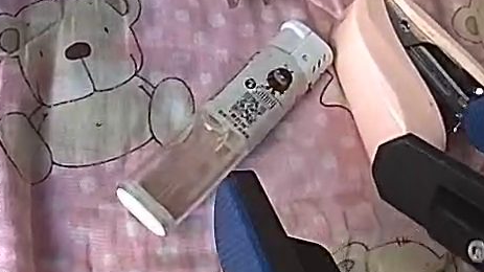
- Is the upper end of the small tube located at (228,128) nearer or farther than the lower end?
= farther
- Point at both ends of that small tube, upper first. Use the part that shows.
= (315,31) and (137,222)
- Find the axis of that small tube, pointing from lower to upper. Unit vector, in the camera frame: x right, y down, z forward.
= (0.61, -0.67, 0.42)
